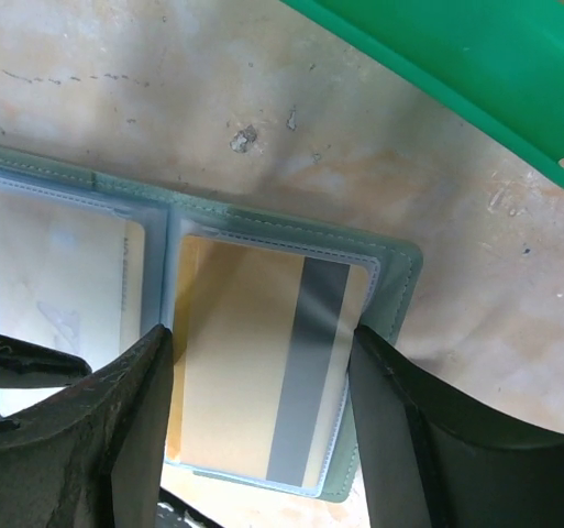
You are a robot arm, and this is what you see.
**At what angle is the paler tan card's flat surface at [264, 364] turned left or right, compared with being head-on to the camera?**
10 degrees left

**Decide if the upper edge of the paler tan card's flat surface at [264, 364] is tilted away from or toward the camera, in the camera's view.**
toward

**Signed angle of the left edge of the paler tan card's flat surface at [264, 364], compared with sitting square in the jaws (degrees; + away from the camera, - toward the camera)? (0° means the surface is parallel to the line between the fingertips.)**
7

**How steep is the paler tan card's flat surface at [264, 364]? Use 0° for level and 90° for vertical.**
9 degrees

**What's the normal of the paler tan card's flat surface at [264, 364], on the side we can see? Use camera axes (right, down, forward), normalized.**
[-0.11, 0.39, -0.91]

